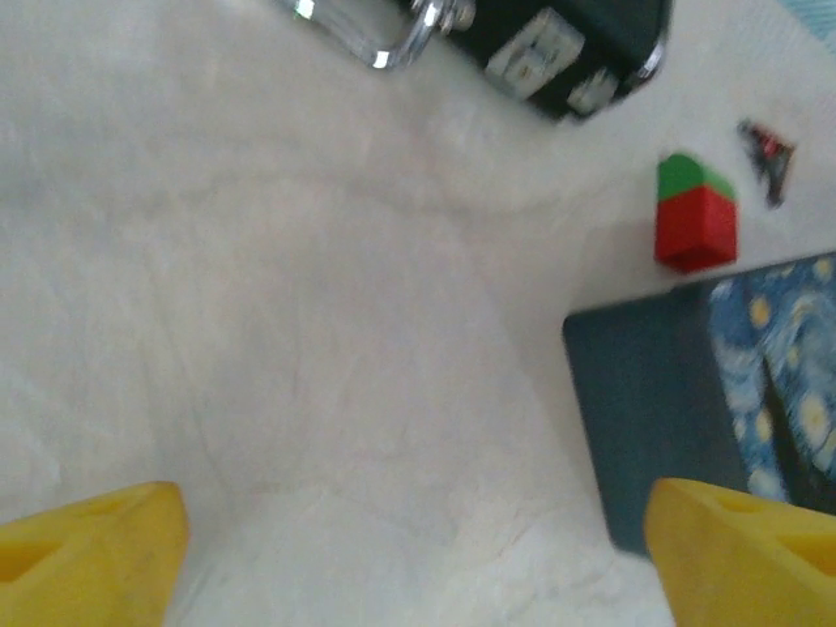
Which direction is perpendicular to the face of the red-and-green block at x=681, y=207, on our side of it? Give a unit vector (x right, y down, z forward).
x=-0.84, y=-0.29, z=-0.46

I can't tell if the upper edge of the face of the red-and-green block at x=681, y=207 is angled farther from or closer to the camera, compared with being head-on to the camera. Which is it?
Farther.

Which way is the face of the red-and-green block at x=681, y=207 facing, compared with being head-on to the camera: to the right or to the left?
Left.

